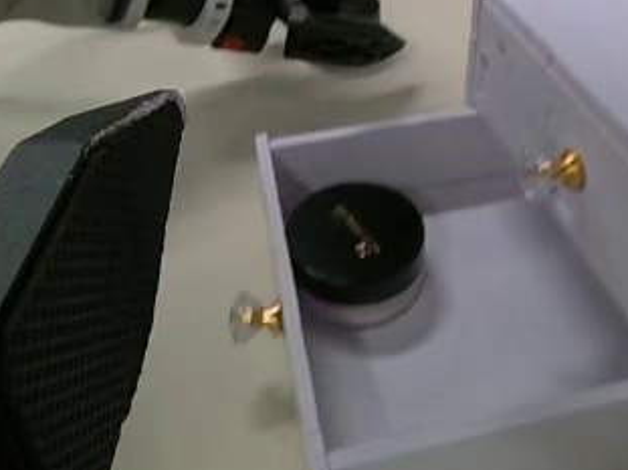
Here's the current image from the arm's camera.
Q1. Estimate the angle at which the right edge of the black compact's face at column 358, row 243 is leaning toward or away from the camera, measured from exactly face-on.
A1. 1° toward

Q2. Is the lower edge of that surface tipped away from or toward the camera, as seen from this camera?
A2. toward

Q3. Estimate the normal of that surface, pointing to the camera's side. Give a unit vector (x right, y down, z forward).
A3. (-0.05, -0.64, -0.77)

